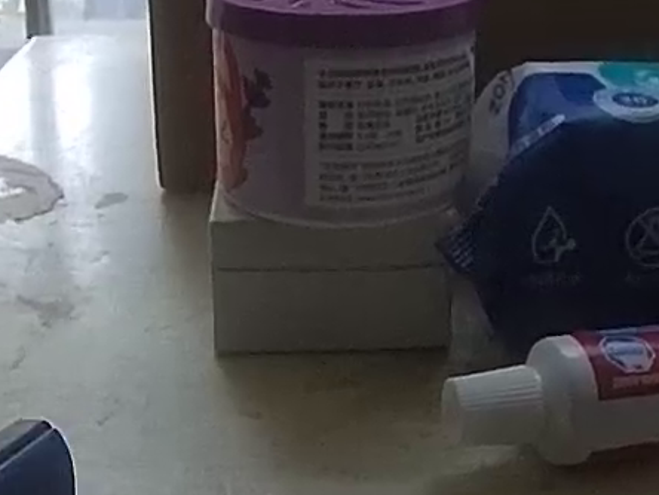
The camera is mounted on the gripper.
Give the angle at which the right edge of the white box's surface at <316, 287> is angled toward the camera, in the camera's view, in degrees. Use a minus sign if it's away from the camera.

2

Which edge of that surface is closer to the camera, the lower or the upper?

upper

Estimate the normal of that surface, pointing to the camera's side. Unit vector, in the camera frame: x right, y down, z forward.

x=-0.02, y=0.43, z=-0.90

